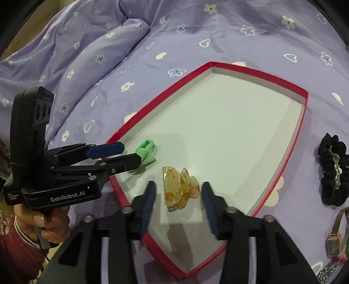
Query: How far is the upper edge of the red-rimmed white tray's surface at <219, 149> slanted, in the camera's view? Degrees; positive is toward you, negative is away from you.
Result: -32
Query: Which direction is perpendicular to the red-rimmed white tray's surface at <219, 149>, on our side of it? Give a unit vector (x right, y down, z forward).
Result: x=-0.34, y=-0.57, z=-0.75
